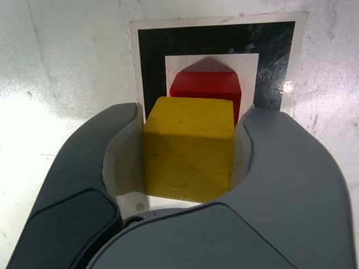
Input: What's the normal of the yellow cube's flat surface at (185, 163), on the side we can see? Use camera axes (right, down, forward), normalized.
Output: [-0.15, 0.38, -0.91]
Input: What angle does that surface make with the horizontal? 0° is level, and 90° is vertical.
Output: 7°.
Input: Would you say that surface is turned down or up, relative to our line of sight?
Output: Down.
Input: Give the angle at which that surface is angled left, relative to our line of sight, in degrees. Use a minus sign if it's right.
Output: 9
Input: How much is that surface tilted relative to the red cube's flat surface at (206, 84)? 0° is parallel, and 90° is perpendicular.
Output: 83°.
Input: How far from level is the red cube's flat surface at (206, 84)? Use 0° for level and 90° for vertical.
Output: 90°.
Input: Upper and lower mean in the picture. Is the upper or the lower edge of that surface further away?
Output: The upper edge.
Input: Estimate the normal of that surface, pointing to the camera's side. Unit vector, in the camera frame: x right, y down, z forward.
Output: [0.00, -0.87, -0.49]
